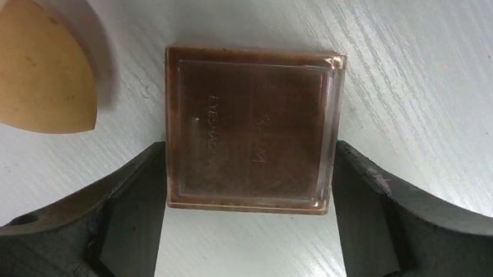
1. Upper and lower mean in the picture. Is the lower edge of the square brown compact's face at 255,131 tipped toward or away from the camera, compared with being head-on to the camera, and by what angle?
Away by 19 degrees.
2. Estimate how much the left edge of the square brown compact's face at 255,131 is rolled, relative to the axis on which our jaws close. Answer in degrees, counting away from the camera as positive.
0
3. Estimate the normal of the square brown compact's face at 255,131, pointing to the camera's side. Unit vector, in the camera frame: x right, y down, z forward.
x=-0.02, y=0.34, z=-0.94
